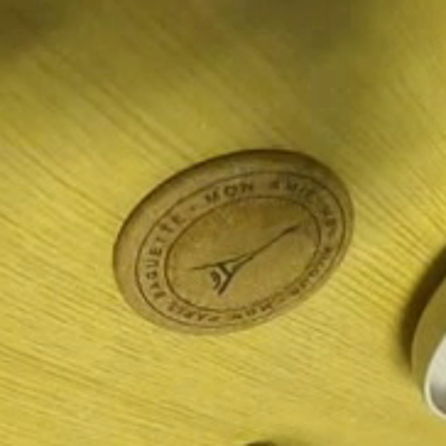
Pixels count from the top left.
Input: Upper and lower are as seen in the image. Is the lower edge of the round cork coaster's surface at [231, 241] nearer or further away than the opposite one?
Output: further away
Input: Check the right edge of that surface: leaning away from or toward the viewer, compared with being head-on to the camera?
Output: away
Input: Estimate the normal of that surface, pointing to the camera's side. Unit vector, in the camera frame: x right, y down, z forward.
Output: (0.36, 0.60, -0.71)
